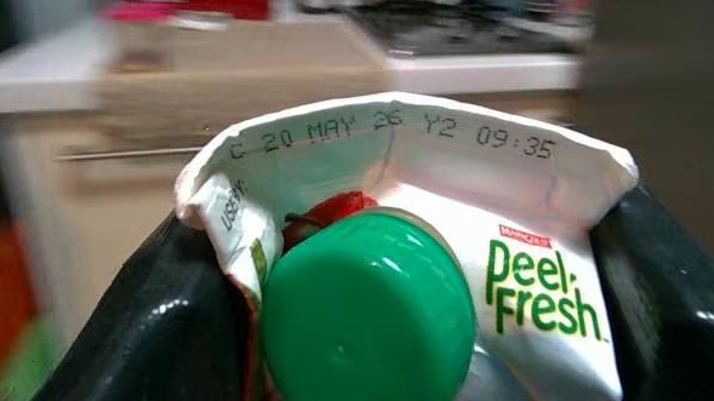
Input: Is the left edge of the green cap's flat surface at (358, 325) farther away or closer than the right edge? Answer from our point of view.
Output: farther away
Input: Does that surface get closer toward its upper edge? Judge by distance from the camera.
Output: yes
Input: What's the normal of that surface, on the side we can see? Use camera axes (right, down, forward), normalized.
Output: x=-0.29, y=0.22, z=-0.93
